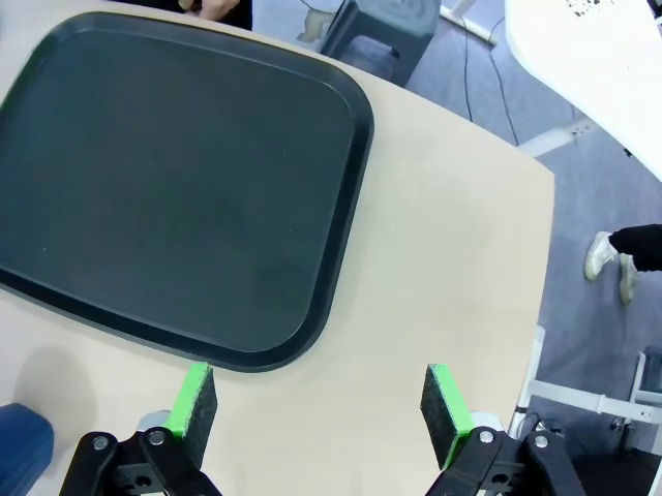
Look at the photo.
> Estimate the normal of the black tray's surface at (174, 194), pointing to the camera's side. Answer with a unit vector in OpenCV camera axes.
(0.24, -0.11, -0.96)
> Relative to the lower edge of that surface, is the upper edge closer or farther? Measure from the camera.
farther
